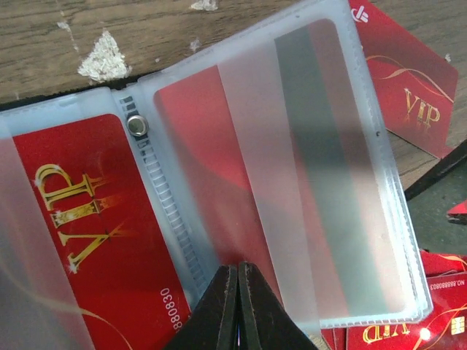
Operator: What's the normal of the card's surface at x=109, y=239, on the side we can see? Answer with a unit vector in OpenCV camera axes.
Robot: [0.37, 0.00, -0.93]
